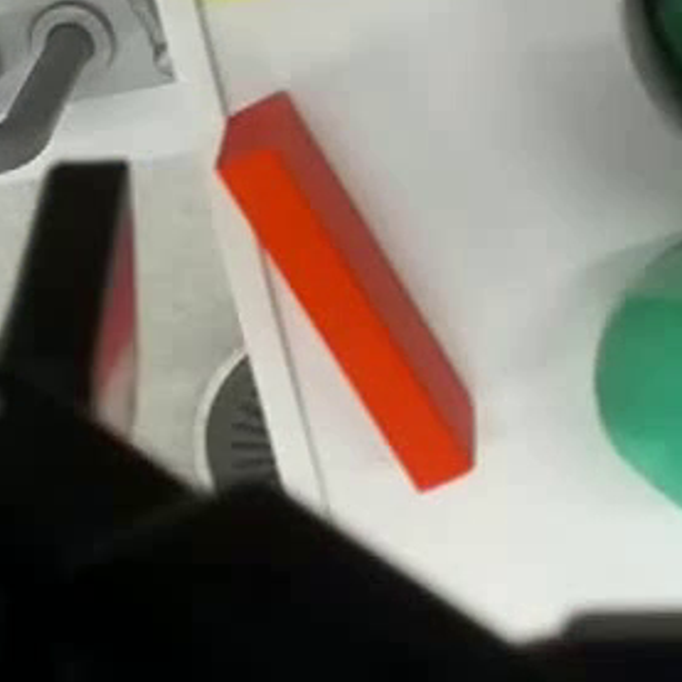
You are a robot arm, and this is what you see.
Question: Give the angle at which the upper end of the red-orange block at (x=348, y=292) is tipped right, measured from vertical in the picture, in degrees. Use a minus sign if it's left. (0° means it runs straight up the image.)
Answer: -31

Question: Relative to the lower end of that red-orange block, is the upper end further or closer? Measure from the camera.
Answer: Closer

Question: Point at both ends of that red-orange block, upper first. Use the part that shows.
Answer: (x=241, y=111) and (x=459, y=478)

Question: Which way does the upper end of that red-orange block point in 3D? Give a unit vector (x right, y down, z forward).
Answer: (-0.49, -0.80, -0.34)

